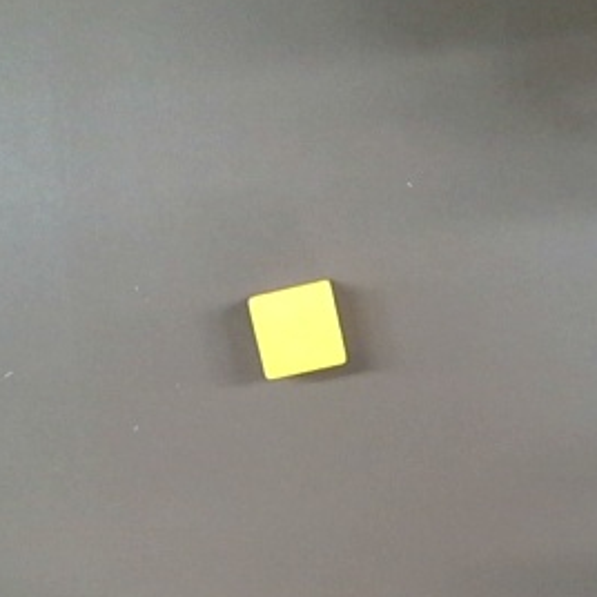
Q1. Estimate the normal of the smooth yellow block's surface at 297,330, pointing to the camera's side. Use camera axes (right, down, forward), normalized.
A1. [-0.05, -0.01, -1.00]

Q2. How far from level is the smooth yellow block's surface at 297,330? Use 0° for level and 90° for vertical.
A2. 3°

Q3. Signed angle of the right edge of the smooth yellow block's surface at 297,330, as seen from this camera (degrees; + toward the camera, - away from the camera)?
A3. 3

